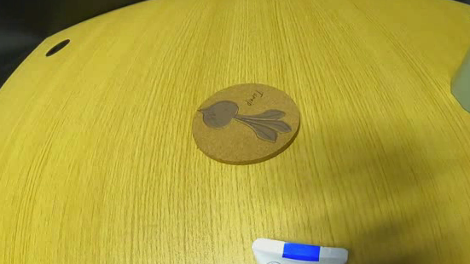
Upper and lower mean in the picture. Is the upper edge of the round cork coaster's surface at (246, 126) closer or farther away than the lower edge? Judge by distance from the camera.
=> Farther away
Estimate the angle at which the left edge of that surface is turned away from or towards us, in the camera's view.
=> 12 degrees away from us
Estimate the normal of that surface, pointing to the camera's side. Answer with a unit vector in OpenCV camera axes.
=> x=-0.20, y=-0.59, z=-0.78
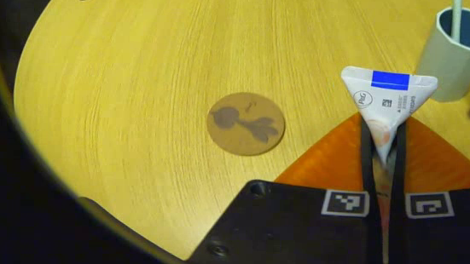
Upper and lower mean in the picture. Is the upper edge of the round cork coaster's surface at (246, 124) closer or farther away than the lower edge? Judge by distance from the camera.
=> Farther away
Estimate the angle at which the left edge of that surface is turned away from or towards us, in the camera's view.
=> 16 degrees away from us
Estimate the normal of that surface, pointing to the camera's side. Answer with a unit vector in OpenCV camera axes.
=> x=-0.29, y=-0.37, z=-0.88
